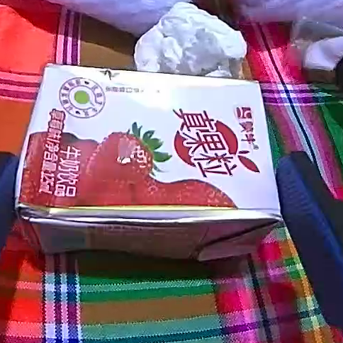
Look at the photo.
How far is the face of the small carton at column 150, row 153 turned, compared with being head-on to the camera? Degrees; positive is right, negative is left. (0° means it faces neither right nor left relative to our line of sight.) 4
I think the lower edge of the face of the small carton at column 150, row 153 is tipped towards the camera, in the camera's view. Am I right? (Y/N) Y
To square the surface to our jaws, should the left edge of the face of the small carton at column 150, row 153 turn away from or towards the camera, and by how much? turn it away from the camera by 3 degrees
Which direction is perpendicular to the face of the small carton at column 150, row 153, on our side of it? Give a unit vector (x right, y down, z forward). [0.11, -0.43, -0.90]
